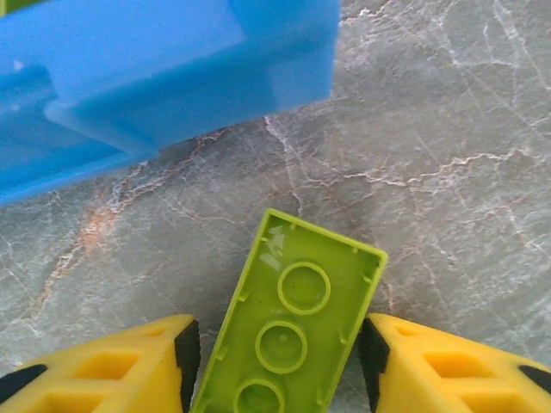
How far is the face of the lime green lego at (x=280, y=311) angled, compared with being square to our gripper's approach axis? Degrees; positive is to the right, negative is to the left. -8
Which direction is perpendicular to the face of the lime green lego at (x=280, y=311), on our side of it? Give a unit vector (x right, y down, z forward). x=-0.13, y=-0.02, z=-0.99
